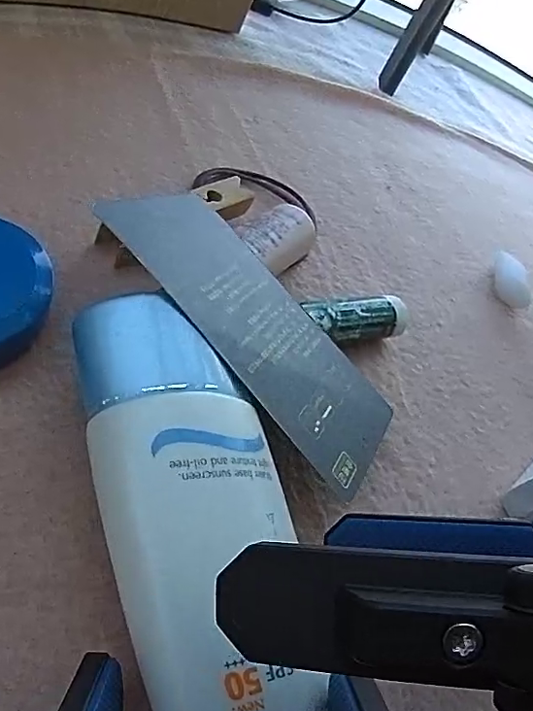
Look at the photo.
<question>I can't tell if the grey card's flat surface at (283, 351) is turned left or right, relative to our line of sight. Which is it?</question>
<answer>right</answer>
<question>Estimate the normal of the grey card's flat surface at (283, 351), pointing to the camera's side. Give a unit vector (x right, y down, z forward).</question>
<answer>[0.60, -0.48, -0.64]</answer>
